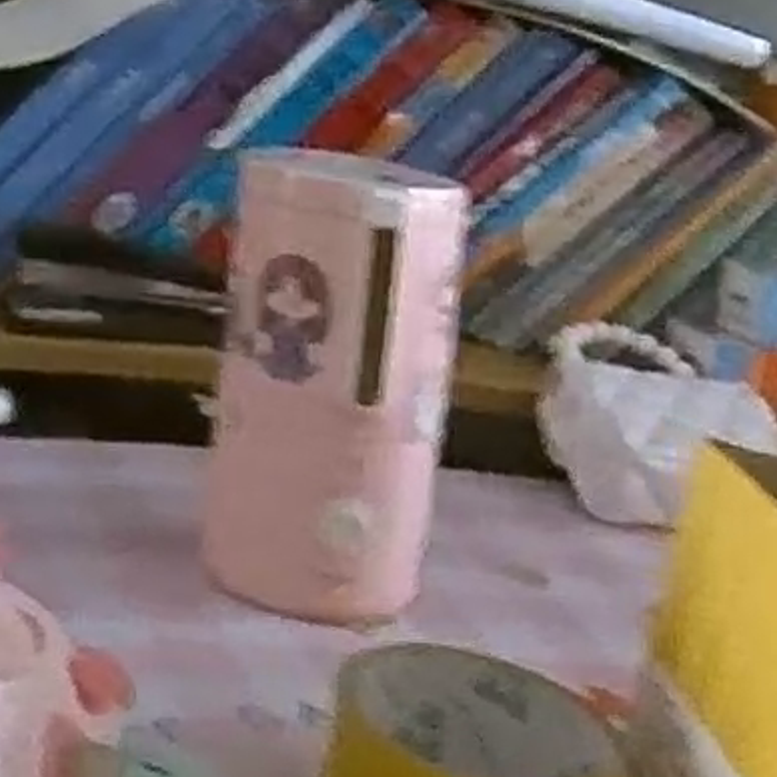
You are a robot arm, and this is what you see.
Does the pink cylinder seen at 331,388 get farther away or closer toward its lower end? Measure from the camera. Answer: Farther away
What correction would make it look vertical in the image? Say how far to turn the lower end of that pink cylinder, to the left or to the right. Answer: Turn it right by 8°
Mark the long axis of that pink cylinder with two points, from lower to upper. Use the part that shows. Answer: 294,617 and 360,159
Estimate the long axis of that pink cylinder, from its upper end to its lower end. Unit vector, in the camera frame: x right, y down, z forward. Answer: [-0.18, 0.95, 0.25]
